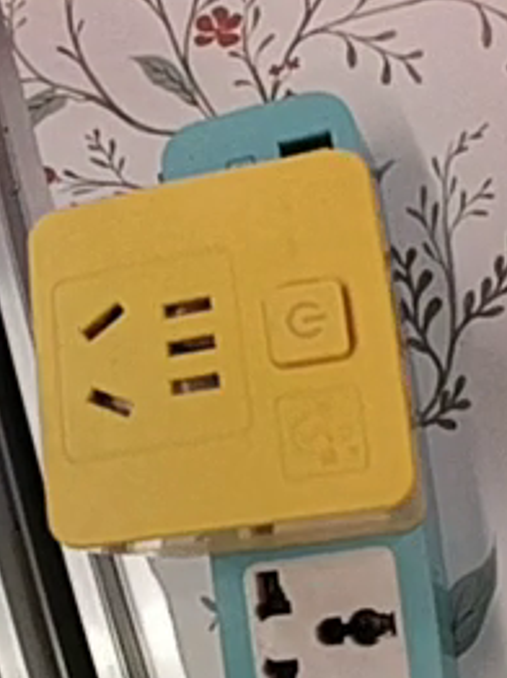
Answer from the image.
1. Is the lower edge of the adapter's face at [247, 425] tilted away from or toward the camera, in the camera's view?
toward
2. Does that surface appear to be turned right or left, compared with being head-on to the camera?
left
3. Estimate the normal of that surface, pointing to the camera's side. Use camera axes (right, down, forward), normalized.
[-0.23, -0.24, -0.94]
